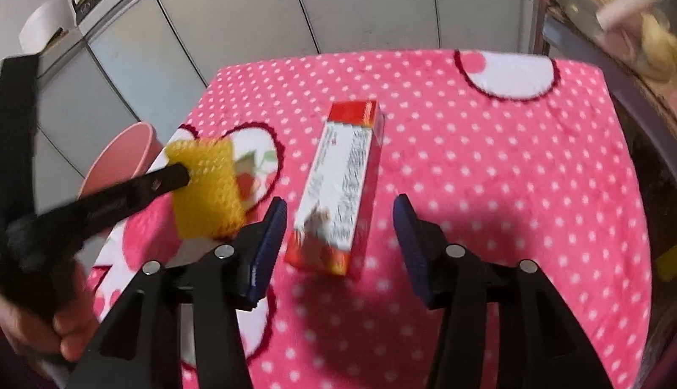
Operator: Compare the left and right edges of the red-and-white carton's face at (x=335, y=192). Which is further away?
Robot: left
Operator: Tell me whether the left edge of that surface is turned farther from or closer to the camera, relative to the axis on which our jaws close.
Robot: farther
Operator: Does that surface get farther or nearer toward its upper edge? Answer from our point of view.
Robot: farther
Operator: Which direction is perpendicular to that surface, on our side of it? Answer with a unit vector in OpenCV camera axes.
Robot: [-0.29, -0.48, -0.83]
